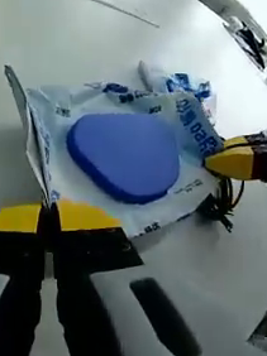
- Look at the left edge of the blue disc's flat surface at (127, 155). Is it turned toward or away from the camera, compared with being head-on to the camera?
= Toward.
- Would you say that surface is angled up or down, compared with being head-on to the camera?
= Up.
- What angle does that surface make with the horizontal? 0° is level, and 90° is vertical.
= 3 degrees.
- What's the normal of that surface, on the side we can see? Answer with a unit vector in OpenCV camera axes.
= (0.61, -0.41, -0.68)
